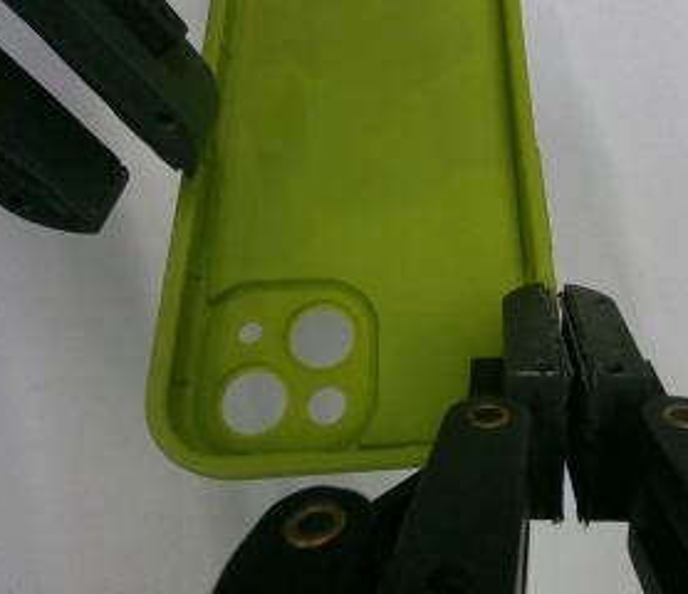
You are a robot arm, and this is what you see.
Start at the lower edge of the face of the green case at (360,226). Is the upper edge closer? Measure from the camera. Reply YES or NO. NO
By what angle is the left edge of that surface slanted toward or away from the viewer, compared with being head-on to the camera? 8° away
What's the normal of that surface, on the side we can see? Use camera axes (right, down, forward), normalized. [-0.15, -0.32, -0.93]
